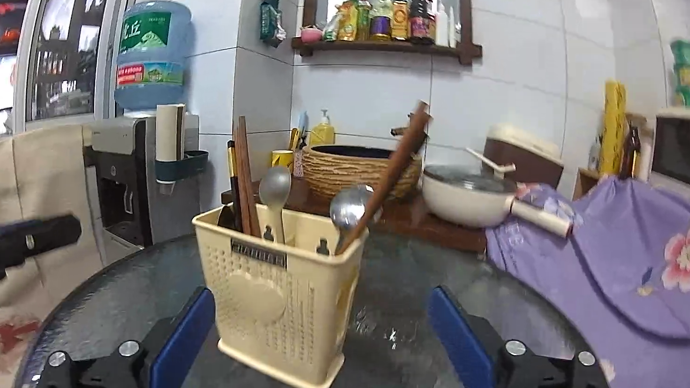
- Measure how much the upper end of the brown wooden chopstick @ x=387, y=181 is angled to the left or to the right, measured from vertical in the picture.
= right by 30°
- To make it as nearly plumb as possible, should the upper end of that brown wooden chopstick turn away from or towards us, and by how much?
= turn it towards us by 9°
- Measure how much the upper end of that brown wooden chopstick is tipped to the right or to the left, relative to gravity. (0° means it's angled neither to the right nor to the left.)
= right by 24°
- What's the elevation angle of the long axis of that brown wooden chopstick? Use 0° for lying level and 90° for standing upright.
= 65°
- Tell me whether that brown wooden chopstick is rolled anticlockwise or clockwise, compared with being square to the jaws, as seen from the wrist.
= clockwise
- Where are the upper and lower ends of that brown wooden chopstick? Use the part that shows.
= x=430, y=105 and x=342, y=256
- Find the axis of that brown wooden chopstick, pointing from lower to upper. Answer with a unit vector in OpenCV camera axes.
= (0.49, -0.86, -0.15)
